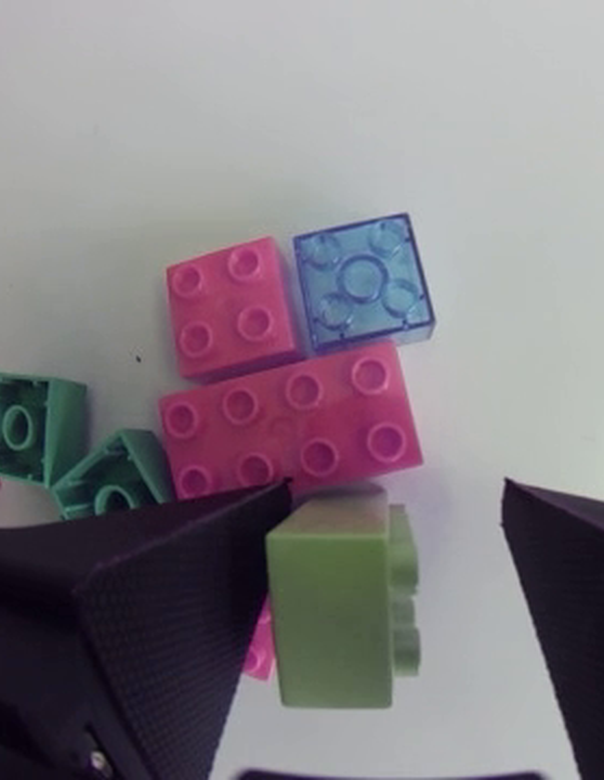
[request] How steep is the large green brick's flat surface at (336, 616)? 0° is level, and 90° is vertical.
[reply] 1°.
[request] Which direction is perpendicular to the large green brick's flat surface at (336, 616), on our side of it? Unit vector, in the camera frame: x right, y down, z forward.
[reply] [-0.17, -0.07, -0.98]
